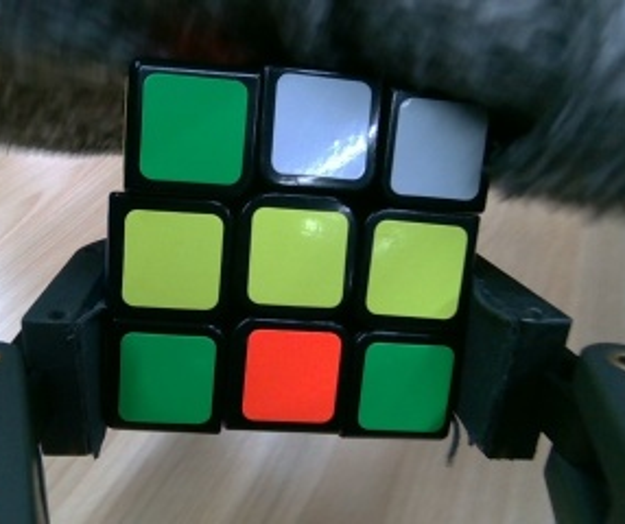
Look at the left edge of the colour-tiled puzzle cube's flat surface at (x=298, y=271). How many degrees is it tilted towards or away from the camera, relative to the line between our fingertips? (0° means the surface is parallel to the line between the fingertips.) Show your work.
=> Normal (right, down, forward): [0.18, 0.13, -0.97]
Line between the fingertips: [0.98, 0.00, 0.19]
Result: 0°
